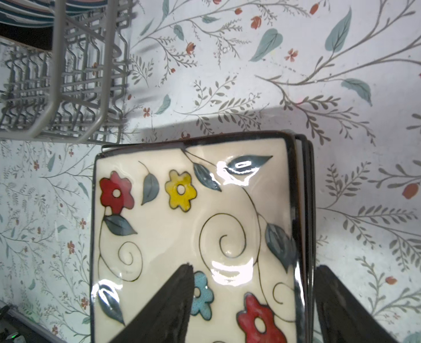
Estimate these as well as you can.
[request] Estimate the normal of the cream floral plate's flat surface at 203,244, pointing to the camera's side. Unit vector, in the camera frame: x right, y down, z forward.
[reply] (-0.58, 0.01, -0.82)
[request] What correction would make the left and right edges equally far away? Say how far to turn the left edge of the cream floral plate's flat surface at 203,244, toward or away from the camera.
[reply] Turn it toward the camera by 38 deg
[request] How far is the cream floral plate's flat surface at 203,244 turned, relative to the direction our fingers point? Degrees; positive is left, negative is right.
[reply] 26
